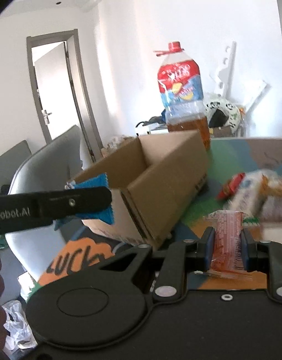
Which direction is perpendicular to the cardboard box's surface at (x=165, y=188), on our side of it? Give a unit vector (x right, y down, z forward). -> (0.71, -0.01, -0.70)
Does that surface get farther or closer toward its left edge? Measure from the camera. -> closer
